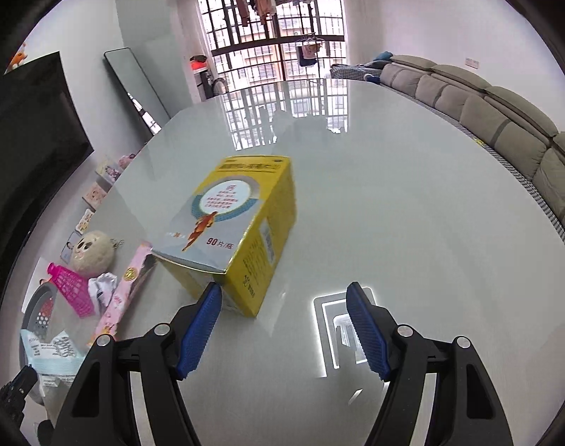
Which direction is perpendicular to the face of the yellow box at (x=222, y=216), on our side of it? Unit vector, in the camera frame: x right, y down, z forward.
(-0.10, -0.69, -0.72)
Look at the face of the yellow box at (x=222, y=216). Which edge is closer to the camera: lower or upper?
lower
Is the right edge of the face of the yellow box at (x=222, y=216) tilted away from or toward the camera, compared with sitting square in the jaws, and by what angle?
toward by 6°
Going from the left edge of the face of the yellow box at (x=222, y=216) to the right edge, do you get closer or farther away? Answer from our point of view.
closer
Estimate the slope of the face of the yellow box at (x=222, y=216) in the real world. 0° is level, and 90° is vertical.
2°
